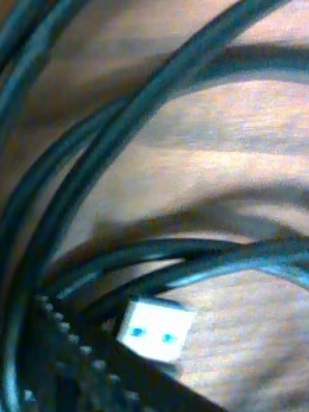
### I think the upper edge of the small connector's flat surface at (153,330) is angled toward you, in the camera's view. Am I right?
yes

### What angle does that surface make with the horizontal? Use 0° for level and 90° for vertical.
2 degrees

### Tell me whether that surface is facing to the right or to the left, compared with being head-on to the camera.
right

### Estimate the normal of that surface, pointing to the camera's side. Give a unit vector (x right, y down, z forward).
x=0.54, y=0.34, z=-0.77

